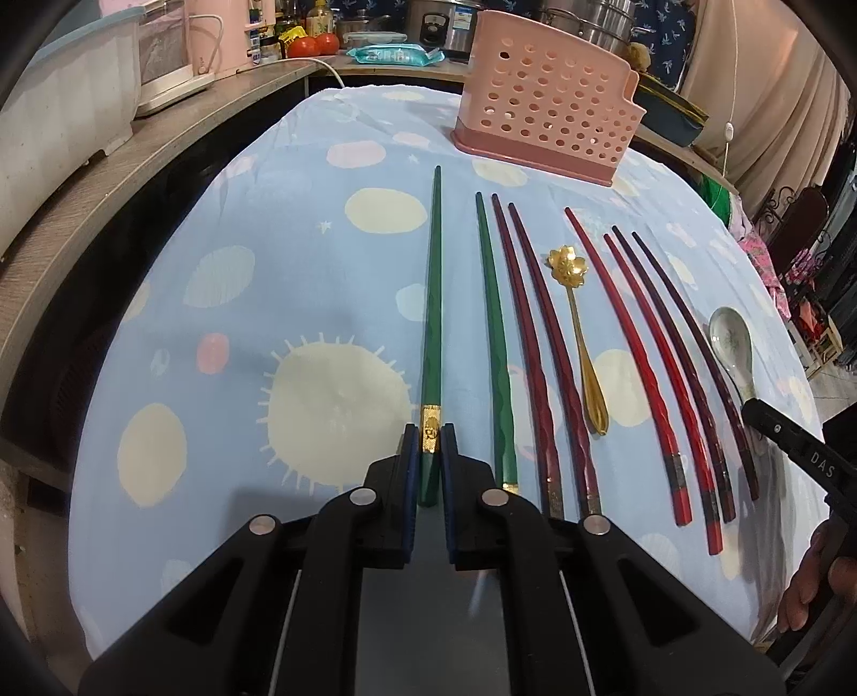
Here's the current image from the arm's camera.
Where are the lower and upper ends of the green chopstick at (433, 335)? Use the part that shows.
(428, 506) and (437, 165)
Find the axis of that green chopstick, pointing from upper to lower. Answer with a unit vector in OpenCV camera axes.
(-0.03, 0.84, -0.54)
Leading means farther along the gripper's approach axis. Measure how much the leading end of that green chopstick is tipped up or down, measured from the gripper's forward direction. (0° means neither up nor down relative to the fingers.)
42 deg up
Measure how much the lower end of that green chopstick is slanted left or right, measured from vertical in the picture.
2 deg left
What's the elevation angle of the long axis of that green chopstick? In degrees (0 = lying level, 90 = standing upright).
1 deg
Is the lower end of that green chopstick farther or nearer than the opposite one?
nearer
